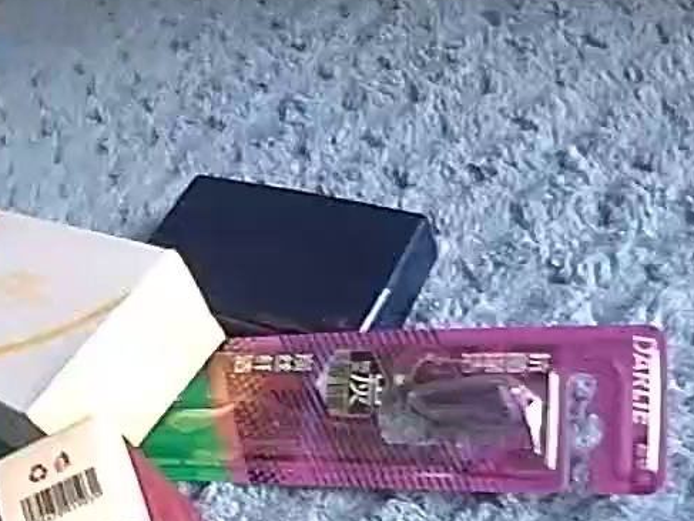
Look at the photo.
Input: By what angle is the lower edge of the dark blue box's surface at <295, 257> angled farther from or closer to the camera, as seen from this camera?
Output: Closer to the camera by 44 deg
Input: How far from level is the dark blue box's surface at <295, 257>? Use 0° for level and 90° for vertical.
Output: 3 deg
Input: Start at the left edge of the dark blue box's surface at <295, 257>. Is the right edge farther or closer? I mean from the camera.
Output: Closer
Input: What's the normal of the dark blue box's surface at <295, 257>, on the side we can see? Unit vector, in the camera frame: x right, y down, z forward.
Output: x=-0.21, y=-0.67, z=-0.72
